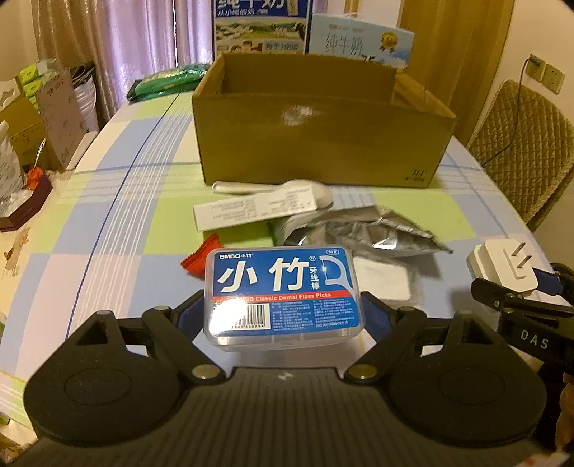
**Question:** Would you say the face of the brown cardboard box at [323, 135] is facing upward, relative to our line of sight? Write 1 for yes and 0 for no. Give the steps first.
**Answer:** Normal (right, down, forward): [0.07, 0.79, -0.61]
Result: 0

